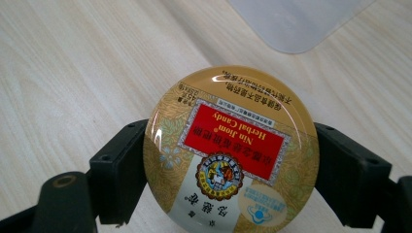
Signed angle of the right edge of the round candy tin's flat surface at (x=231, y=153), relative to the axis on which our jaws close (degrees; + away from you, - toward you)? -2
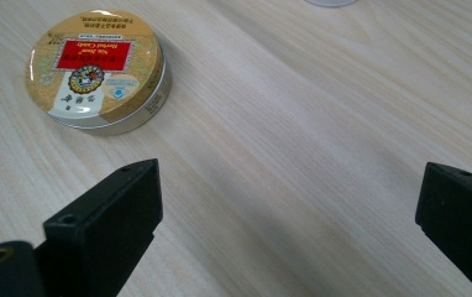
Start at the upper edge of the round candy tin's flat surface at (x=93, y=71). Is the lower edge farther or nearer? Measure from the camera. nearer
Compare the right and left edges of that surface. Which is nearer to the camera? right
